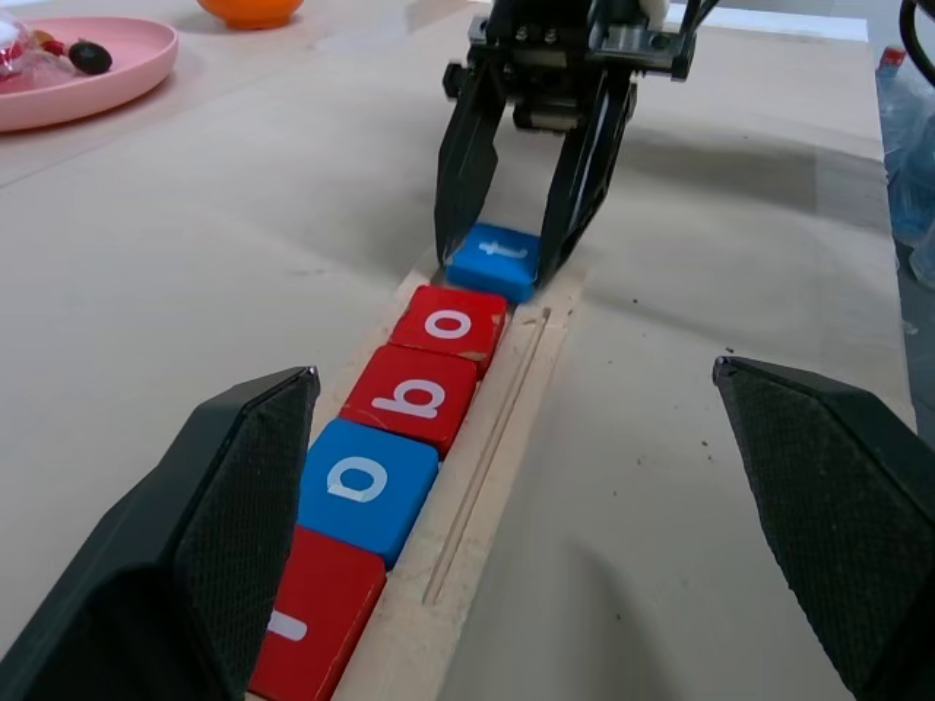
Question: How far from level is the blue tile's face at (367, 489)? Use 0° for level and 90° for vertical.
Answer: 2 degrees

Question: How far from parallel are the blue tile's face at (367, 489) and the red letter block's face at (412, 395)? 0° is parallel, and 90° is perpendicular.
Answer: 0 degrees

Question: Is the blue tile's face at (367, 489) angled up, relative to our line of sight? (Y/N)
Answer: Y

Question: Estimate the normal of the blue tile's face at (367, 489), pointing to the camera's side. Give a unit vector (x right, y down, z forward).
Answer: x=0.02, y=-0.72, z=-0.69

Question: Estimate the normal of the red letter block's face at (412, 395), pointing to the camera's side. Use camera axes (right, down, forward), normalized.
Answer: x=0.01, y=-0.72, z=-0.69

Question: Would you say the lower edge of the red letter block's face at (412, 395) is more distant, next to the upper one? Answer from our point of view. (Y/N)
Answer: N

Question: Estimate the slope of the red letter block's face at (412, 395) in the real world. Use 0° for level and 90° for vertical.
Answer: 2 degrees

